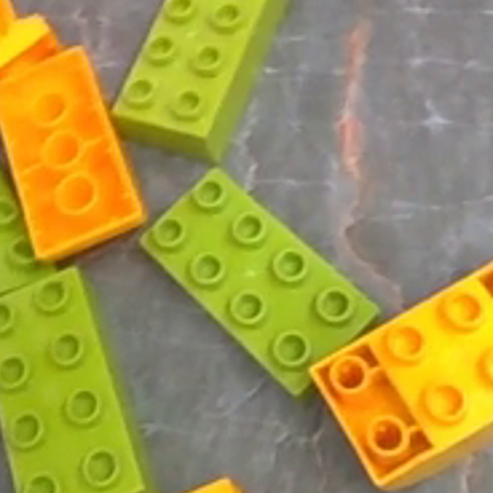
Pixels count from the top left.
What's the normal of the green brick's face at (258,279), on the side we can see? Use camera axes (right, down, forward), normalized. x=-0.19, y=-0.38, z=-0.91
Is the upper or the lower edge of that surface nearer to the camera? The lower edge.
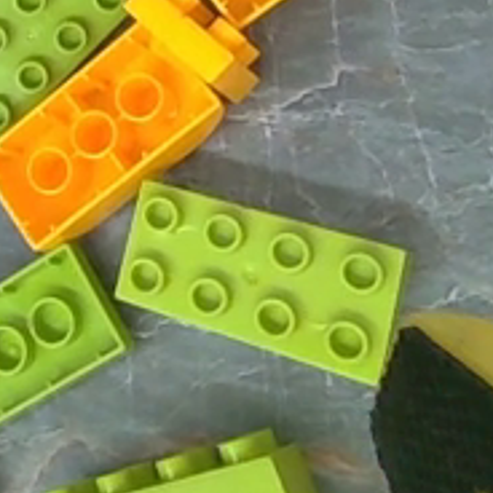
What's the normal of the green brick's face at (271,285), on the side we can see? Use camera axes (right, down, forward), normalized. x=-0.20, y=-0.04, z=-0.98
